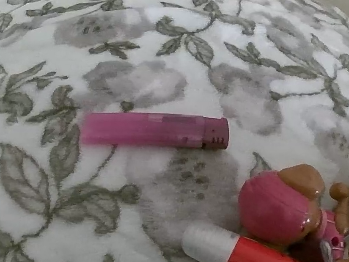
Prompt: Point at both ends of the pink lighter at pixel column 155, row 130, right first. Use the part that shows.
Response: column 229, row 135 and column 80, row 131

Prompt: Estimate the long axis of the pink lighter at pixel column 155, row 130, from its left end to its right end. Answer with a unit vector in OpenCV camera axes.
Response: [1.00, 0.05, 0.06]

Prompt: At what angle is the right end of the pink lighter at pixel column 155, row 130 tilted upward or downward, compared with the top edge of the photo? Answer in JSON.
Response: {"direction": "down", "degrees": 2}

